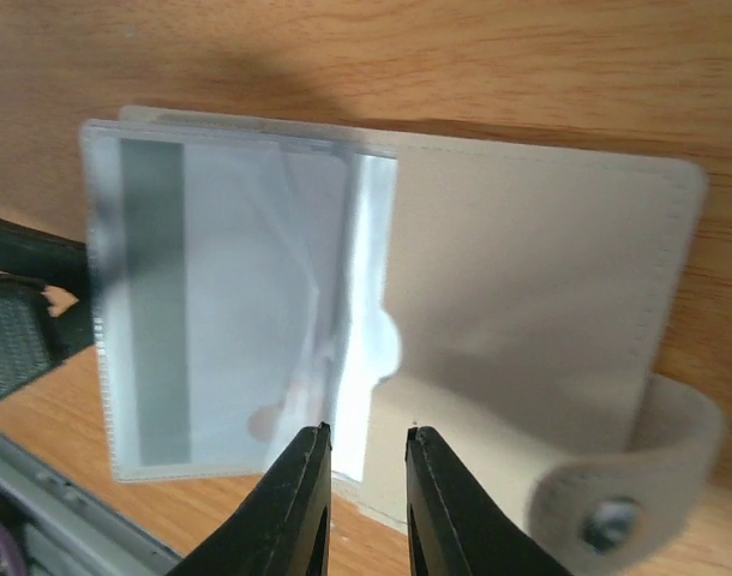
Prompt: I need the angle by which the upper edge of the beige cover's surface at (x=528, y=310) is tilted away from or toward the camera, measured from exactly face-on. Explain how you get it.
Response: Normal (right, down, forward): (-0.48, 0.20, -0.85)
Result: Toward by 14 degrees.

